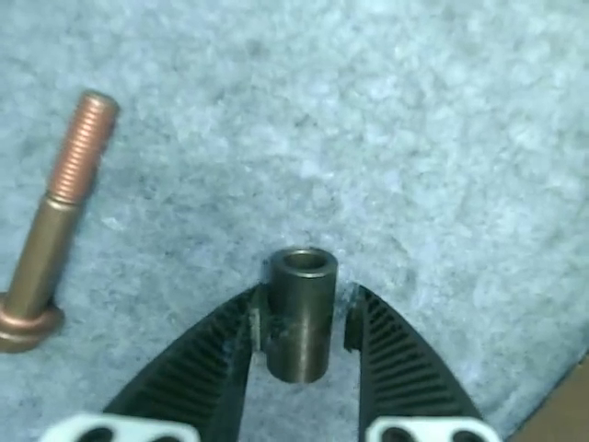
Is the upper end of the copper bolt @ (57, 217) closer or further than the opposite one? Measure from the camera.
closer
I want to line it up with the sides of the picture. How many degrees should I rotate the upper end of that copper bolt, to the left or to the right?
turn it 19° to the left
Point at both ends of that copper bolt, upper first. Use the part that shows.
(101, 93) and (11, 352)
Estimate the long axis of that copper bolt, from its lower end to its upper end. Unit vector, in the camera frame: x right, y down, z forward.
(0.44, -0.86, -0.25)
